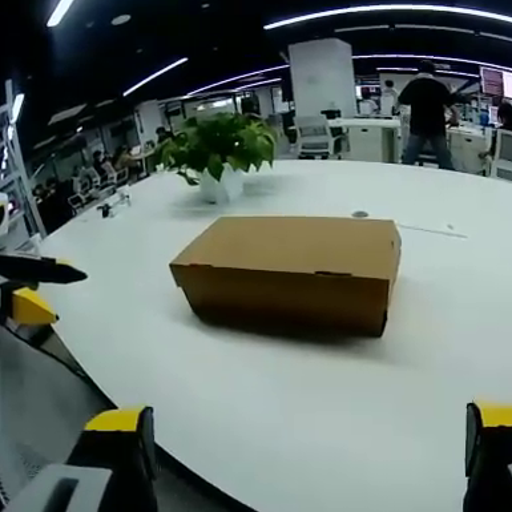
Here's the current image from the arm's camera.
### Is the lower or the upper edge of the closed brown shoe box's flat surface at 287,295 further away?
Lower.

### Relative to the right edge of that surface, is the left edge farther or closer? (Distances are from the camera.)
Farther.

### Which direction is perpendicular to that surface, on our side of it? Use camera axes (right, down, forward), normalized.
x=-0.40, y=0.54, z=-0.74

